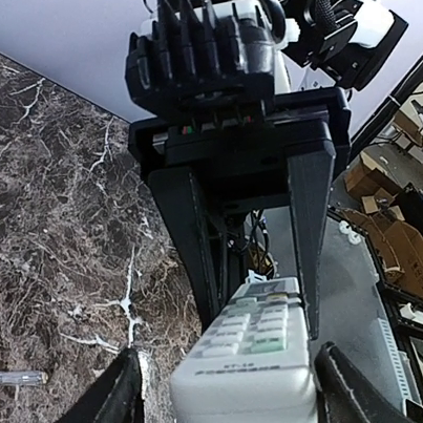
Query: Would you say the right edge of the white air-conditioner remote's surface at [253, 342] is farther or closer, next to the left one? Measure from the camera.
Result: Closer.
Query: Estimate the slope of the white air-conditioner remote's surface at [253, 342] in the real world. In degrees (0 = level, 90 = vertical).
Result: 57°.
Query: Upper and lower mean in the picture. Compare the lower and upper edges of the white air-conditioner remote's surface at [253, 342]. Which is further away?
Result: Upper.
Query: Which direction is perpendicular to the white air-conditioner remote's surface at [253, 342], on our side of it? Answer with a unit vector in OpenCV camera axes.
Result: (-0.16, -0.99, 0.01)
